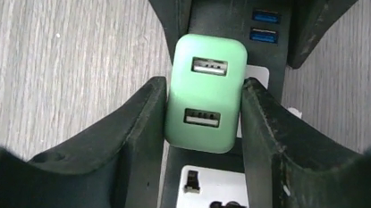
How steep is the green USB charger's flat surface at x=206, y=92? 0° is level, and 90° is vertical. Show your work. Normal (right, down, forward): x=-0.04, y=0.00, z=-1.00
Up: x=-0.04, y=0.06, z=-1.00
Result: 4 degrees.
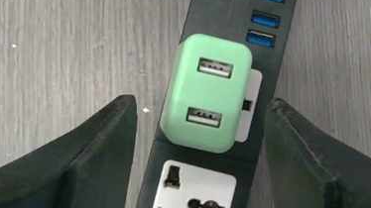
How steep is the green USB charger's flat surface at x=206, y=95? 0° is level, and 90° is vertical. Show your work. Normal (right, down, forward): x=0.04, y=0.04, z=-1.00
Up: x=-0.02, y=0.02, z=-1.00
Result: 4 degrees.
